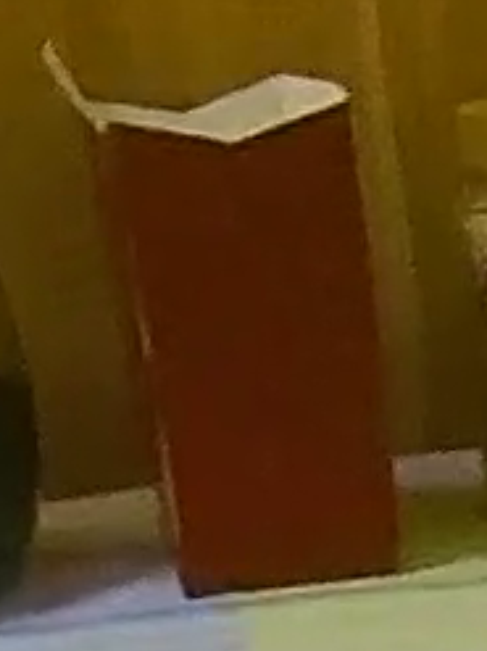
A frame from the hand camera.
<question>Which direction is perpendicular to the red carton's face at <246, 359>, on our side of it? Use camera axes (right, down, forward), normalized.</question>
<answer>[0.14, 0.15, -0.98]</answer>
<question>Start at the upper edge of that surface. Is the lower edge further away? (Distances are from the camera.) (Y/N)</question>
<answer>Y</answer>
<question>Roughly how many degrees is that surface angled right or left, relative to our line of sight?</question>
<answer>Right by 8 deg</answer>
